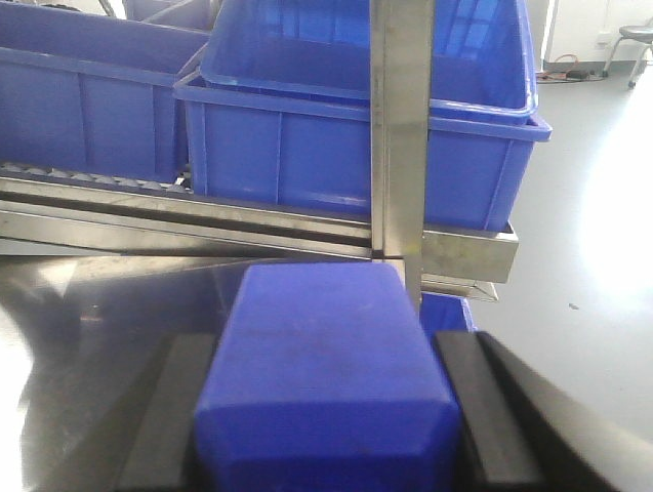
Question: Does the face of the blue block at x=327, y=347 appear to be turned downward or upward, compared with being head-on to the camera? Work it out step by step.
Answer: Normal (right, down, forward): [-0.03, -0.92, -0.39]
Result: Upward.

